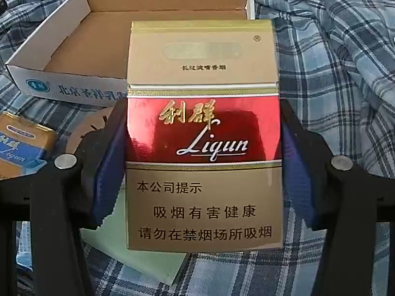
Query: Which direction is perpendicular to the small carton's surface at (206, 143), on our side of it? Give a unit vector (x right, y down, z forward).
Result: [-0.04, 0.05, -1.00]
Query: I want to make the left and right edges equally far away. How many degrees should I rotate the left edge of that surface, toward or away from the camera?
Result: Turn it 1° toward the camera
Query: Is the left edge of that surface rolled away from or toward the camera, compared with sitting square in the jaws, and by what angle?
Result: 2° away
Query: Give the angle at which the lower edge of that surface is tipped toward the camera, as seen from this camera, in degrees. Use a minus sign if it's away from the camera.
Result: -2
